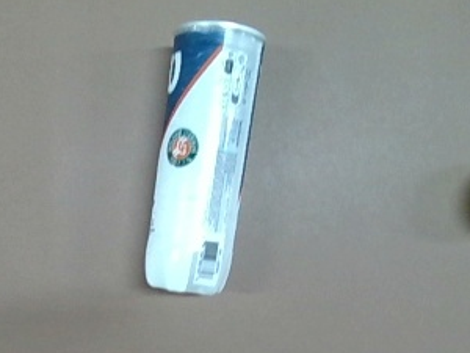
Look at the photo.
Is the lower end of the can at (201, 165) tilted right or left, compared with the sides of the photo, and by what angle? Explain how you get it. Ends: lower (186, 293); upper (219, 21)
Result: Left by 7°
